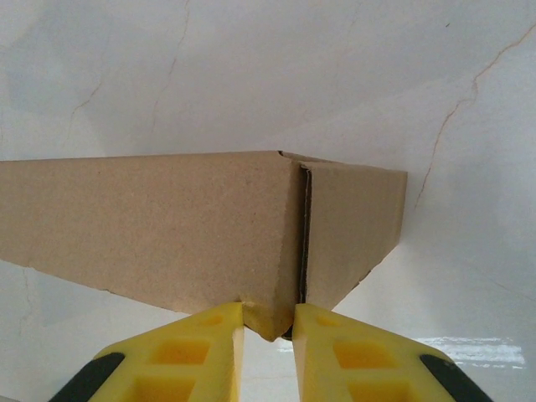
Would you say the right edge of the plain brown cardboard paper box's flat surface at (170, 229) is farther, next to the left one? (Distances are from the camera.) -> No
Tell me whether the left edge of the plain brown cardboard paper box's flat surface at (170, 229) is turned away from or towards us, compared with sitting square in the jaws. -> Away
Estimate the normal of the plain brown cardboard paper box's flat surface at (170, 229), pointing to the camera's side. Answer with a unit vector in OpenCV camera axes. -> x=-0.54, y=-0.04, z=-0.84
